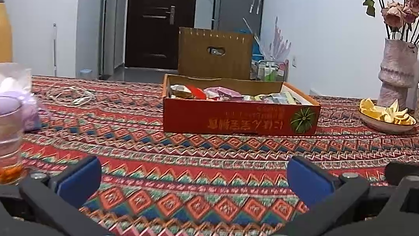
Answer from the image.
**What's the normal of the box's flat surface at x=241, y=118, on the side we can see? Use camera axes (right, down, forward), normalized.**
(0.12, 0.37, -0.92)

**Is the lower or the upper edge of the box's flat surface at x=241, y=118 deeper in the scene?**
Lower

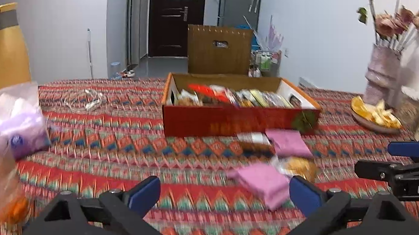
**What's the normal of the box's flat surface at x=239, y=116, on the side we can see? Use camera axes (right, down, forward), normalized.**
(0.10, 0.48, -0.87)

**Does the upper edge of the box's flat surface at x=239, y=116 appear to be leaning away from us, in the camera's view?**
Nope

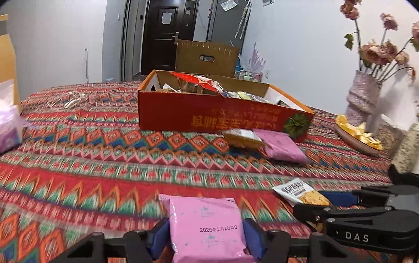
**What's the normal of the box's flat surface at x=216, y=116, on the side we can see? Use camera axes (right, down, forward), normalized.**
(0.14, 0.48, -0.86)

